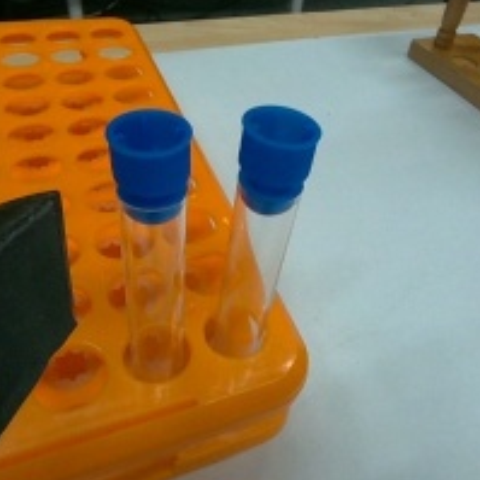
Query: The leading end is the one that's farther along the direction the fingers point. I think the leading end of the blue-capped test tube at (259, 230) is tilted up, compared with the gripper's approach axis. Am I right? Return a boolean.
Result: false
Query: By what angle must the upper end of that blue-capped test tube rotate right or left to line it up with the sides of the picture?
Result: turn it left by 12°
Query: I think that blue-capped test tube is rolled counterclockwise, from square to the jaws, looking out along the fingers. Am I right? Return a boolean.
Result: false
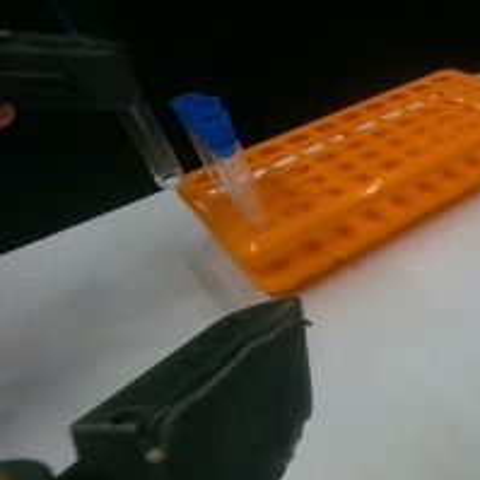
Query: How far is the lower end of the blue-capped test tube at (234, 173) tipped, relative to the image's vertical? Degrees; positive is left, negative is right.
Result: -24
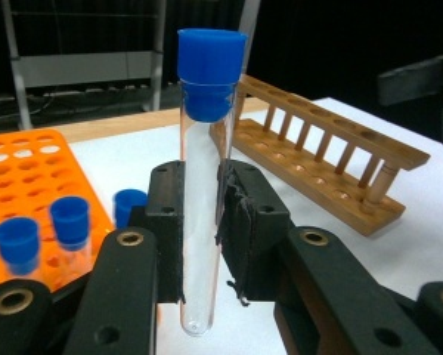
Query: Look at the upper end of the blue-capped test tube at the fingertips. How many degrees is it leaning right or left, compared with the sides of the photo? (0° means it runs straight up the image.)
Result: right by 2°
